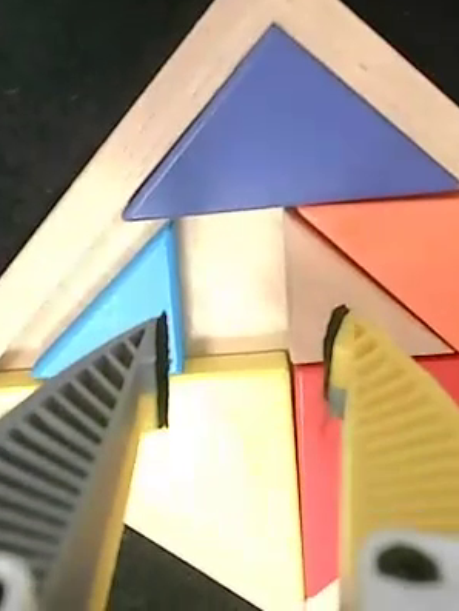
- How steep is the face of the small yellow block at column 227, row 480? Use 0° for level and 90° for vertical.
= 1 deg.
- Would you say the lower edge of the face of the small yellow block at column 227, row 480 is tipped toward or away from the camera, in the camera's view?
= Away from the camera.
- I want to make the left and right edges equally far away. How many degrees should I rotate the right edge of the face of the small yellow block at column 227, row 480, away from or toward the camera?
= 0 deg.
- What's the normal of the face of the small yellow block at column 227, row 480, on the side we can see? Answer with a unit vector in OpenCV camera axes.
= (0.01, 0.46, -0.89)
